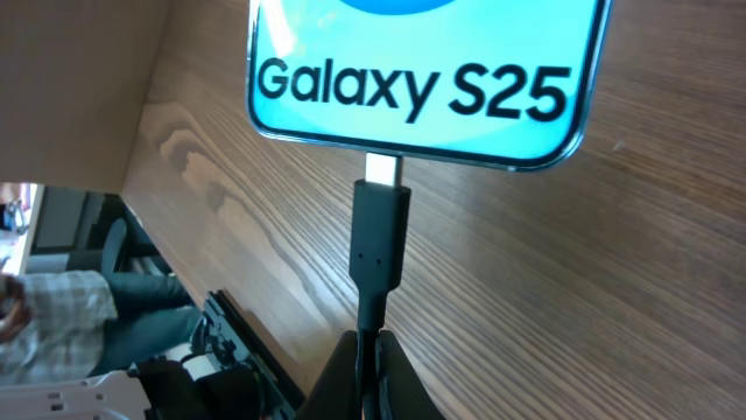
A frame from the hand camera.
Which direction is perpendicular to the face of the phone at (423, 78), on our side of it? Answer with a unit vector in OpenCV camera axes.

x=-0.42, y=0.11, z=-0.90

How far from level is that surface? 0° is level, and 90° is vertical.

14°

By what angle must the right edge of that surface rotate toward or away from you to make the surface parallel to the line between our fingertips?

Turn it 25° away from me

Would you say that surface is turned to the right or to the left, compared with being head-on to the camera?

To the left

